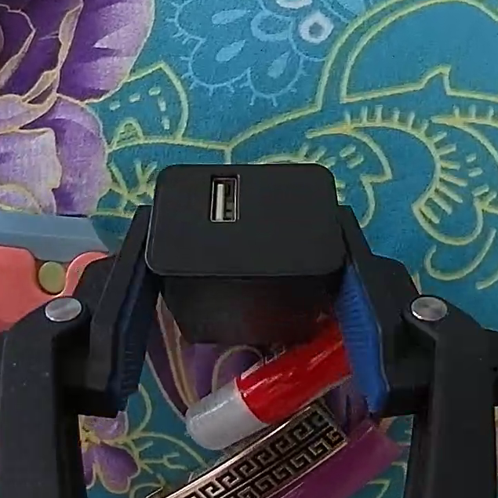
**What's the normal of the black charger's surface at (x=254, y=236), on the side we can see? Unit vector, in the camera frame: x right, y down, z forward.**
x=0.06, y=-0.55, z=-0.84

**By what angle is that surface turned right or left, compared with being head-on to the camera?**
Right by 5°.

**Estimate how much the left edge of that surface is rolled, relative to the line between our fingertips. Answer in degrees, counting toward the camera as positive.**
2

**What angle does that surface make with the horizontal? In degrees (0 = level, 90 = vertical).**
39°.

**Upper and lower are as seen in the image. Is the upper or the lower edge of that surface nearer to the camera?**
Lower.

